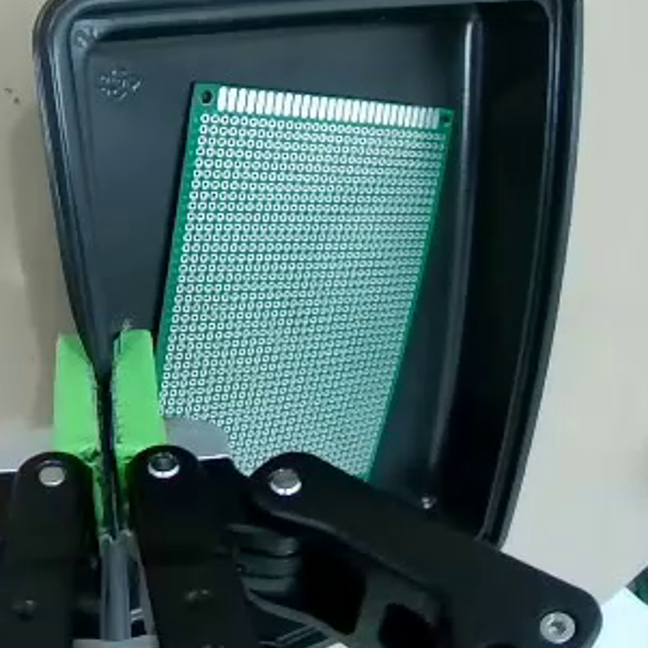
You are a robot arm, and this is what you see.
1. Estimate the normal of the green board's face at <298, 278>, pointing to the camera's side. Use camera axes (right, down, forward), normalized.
x=0.55, y=0.40, z=-0.73
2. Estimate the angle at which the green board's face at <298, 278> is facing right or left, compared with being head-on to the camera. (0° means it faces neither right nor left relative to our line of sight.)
34° right.
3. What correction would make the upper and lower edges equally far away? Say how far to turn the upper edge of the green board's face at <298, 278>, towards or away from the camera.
Turn it 25° away from the camera.
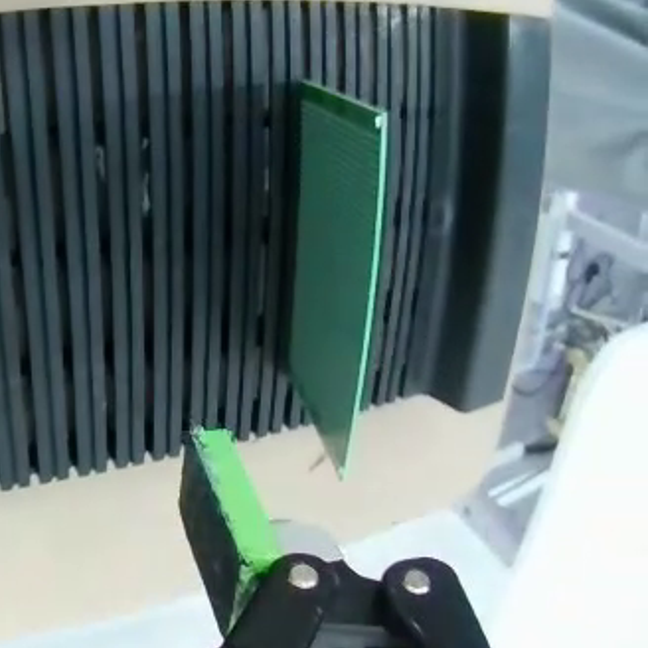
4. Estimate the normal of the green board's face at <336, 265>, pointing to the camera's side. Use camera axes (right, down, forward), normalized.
x=-0.94, y=0.07, z=-0.35
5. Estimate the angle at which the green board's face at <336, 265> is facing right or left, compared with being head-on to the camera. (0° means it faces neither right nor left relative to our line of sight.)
68° left.
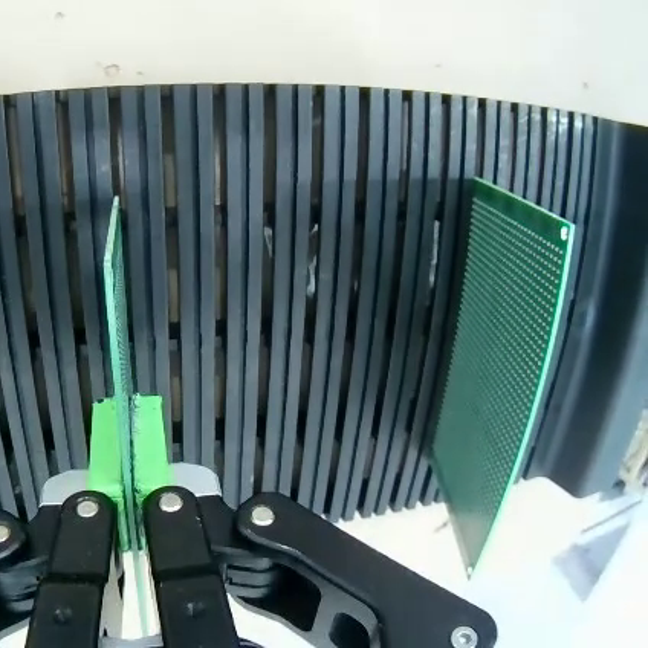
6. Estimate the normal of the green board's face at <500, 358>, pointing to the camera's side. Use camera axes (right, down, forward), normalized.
x=-0.99, y=-0.03, z=-0.11
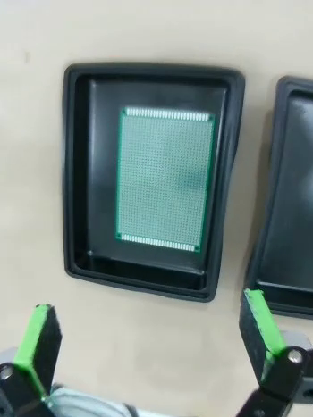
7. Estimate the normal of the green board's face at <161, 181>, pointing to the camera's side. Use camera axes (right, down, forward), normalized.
x=-0.24, y=0.28, z=-0.93
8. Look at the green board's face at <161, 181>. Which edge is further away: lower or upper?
Lower.
